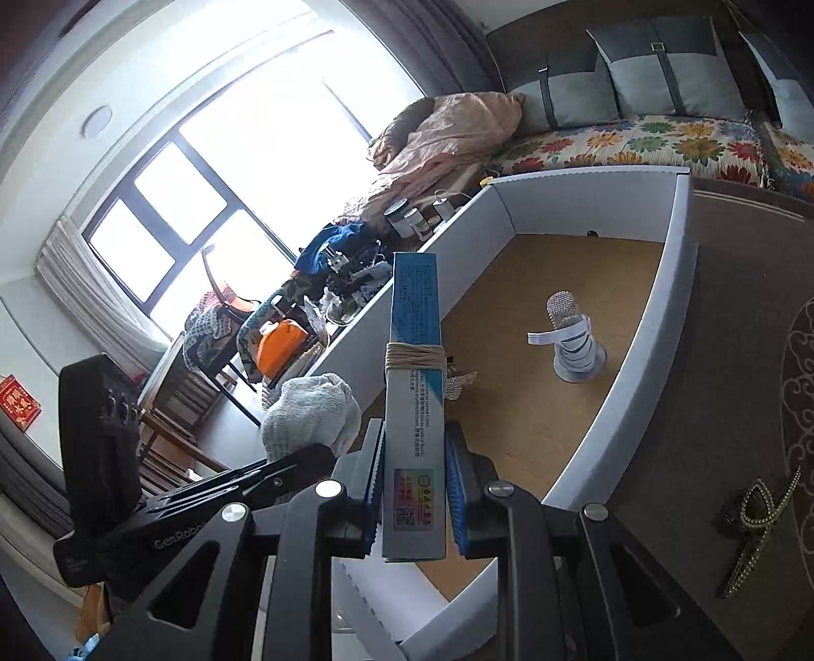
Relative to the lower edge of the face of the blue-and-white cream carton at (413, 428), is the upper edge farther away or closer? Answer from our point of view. Farther away
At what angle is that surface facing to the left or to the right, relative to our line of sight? 4° to the right
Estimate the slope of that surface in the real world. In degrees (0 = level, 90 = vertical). 42°
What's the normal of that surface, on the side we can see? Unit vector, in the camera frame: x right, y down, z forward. [0.05, -0.47, -0.88]
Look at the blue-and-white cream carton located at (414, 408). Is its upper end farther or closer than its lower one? Farther
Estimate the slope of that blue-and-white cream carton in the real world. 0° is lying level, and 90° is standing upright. 18°
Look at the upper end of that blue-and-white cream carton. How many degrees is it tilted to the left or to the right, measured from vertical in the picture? 1° to the left
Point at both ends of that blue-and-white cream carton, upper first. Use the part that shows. (412, 252) and (417, 562)
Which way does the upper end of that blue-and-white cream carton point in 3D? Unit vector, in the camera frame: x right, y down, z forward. [-0.01, -0.88, 0.47]
